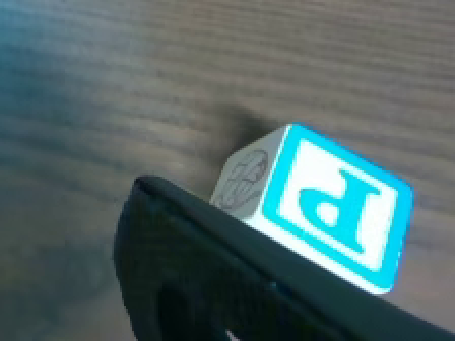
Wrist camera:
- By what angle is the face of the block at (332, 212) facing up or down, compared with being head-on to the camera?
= 19° up
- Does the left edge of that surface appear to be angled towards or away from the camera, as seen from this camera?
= Towards
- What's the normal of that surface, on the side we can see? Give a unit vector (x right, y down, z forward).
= x=0.48, y=-0.29, z=-0.83
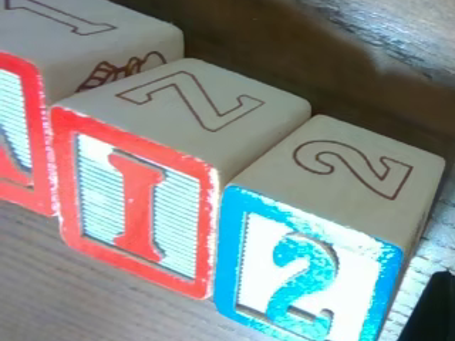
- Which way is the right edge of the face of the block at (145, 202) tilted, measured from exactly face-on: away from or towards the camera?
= Towards
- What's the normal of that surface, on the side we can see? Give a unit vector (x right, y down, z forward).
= x=-0.57, y=0.43, z=-0.70
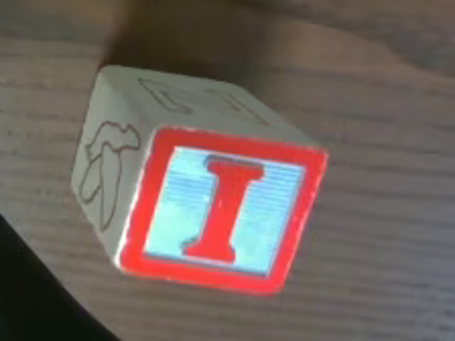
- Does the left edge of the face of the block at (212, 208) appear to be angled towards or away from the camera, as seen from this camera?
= Towards
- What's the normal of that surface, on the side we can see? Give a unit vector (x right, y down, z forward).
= x=0.43, y=0.43, z=-0.79
